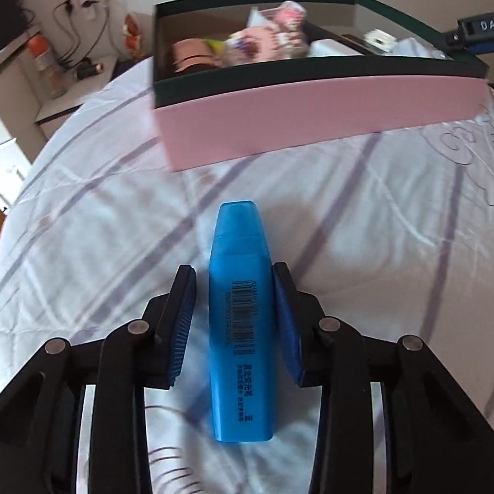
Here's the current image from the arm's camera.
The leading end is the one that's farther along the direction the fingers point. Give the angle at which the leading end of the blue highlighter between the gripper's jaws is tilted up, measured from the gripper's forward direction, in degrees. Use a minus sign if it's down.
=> 46
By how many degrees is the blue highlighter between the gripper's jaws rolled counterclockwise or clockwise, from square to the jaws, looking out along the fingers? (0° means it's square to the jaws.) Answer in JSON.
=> {"direction": "none", "degrees": 0}
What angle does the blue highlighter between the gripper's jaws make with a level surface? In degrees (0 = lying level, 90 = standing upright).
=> 10 deg
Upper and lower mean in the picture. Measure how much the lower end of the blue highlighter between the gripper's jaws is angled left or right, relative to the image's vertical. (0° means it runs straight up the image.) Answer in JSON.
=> {"direction": "right", "degrees": 1}
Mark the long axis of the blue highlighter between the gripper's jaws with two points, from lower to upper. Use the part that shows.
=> column 243, row 442 and column 239, row 201
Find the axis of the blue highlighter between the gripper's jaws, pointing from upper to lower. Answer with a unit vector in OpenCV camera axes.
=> (0.03, 0.95, -0.32)
